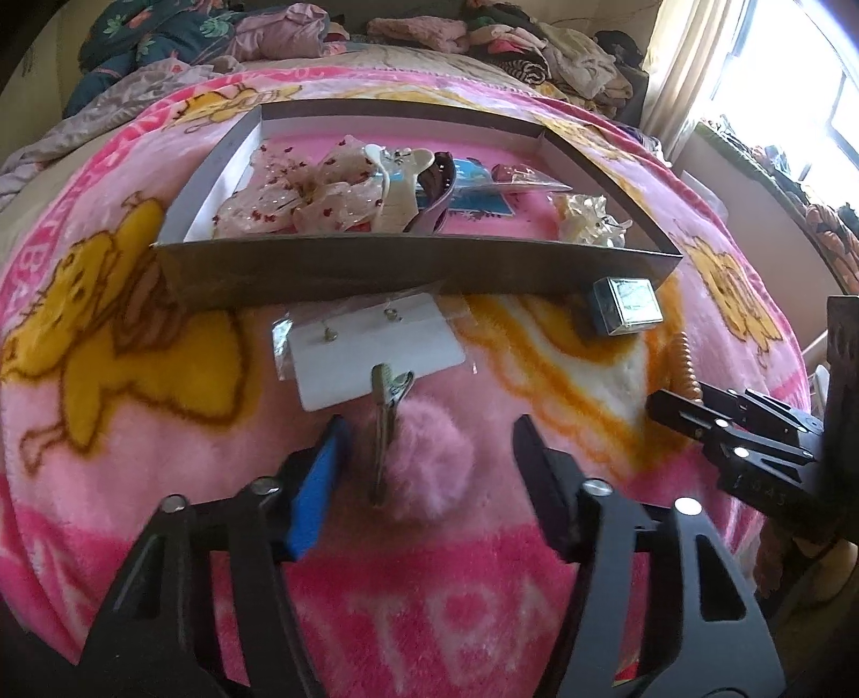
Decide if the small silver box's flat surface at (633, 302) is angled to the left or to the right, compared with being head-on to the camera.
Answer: to the right
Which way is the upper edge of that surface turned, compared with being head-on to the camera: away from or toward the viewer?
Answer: away from the viewer
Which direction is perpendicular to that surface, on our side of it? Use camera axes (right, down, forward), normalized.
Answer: (0.21, -0.25, -0.94)
